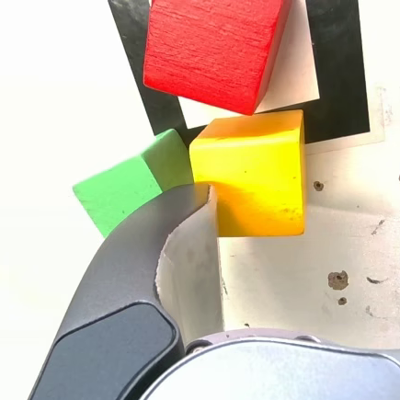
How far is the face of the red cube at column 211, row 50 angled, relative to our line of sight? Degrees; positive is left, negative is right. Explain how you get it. Normal (right, down, forward): [-0.28, 0.43, -0.86]
Result: 14
